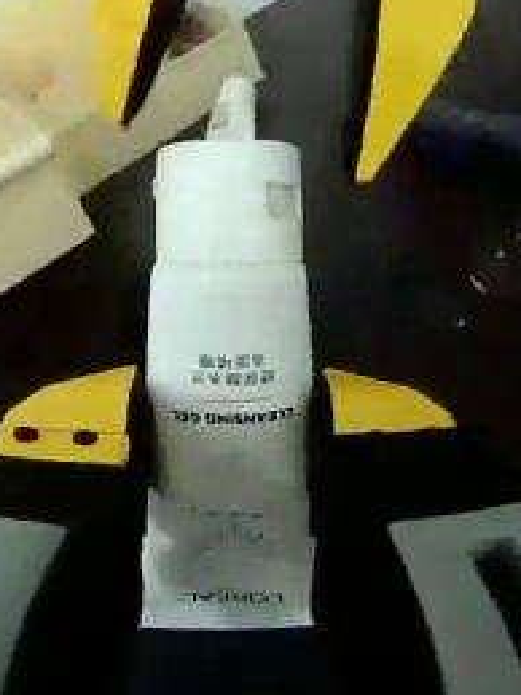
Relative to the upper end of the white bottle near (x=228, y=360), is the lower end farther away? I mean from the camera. Yes.
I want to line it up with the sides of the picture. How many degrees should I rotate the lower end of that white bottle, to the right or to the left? 0 degrees.
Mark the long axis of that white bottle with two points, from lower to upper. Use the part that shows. (x=227, y=634) and (x=225, y=79)
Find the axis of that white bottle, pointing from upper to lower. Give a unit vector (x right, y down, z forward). (0.01, 0.99, 0.12)
